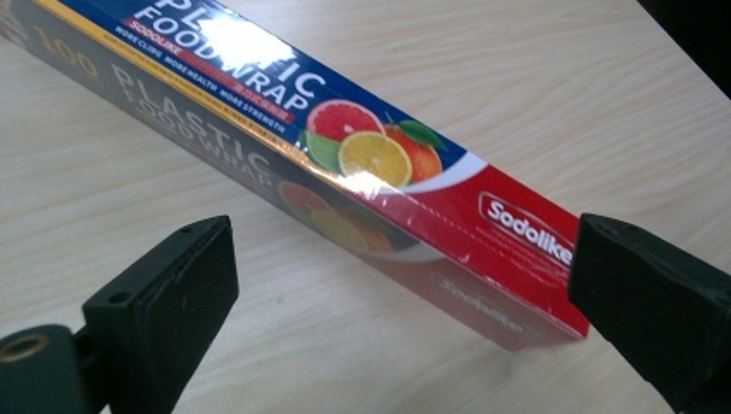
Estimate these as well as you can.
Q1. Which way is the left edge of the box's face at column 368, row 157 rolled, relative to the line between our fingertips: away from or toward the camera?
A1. toward

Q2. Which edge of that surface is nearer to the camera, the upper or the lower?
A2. lower

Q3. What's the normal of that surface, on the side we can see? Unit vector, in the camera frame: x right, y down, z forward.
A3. x=0.20, y=-0.39, z=-0.90

